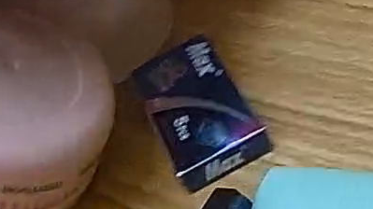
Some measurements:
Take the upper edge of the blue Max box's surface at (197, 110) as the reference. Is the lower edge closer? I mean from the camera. yes
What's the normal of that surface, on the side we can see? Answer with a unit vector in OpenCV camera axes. (-0.34, -0.63, -0.70)
